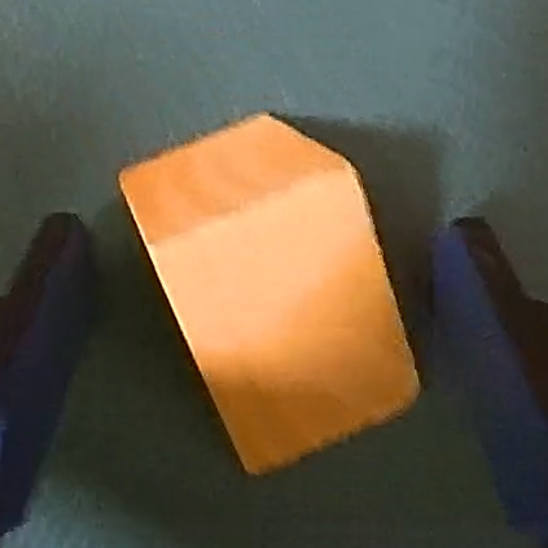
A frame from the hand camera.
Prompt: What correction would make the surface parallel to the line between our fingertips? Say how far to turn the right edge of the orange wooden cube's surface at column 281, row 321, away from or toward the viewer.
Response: Turn it toward the viewer by 12°

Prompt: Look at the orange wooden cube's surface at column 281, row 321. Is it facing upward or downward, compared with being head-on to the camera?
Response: Down

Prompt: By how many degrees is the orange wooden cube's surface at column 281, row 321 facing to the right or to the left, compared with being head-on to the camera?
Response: Right by 15°

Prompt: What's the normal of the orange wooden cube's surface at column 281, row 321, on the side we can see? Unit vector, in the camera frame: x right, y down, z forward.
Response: [0.23, 0.35, -0.91]

